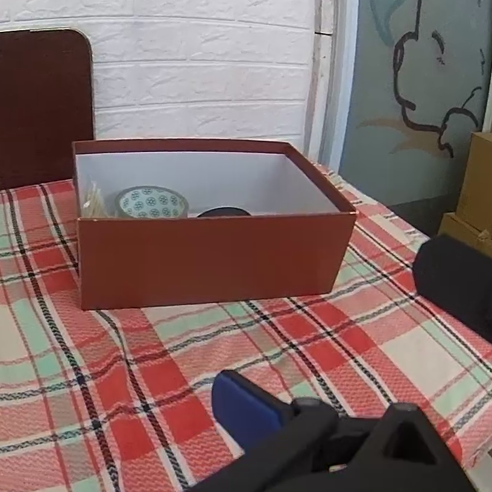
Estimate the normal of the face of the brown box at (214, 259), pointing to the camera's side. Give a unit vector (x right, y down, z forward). [0.32, 0.59, -0.74]
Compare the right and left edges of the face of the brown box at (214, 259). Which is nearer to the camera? Left
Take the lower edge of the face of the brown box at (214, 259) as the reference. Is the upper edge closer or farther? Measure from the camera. Closer
